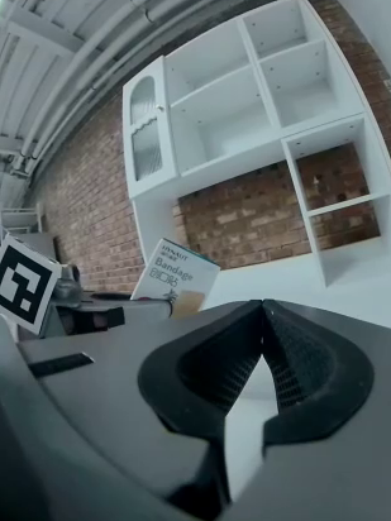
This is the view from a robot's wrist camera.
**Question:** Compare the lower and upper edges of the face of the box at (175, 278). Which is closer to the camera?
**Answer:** upper

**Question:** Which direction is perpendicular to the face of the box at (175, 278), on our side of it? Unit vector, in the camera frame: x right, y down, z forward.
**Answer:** (0.20, 0.08, -0.98)

